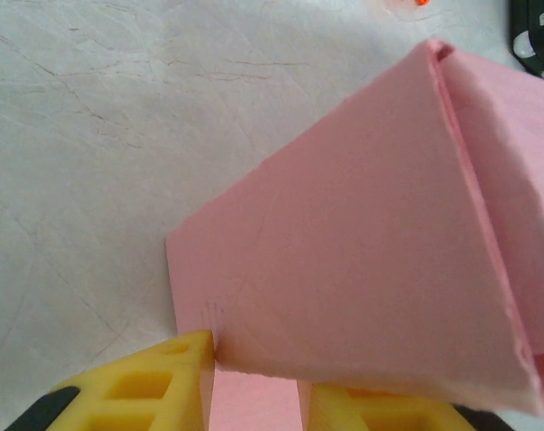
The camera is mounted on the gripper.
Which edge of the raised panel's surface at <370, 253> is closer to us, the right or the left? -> right
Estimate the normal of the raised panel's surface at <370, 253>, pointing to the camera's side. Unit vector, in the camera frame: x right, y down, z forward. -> x=-0.79, y=-0.04, z=-0.61
